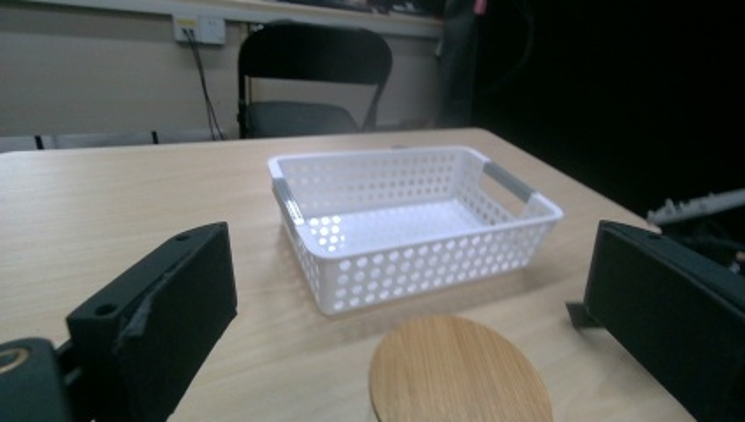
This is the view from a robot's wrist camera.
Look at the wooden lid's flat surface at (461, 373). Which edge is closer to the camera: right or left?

Left

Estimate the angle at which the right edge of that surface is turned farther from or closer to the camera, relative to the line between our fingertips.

Farther by 6°

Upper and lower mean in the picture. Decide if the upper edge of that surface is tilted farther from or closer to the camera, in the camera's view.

Farther

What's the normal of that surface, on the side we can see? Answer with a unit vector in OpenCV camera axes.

(0.11, -0.84, -0.53)

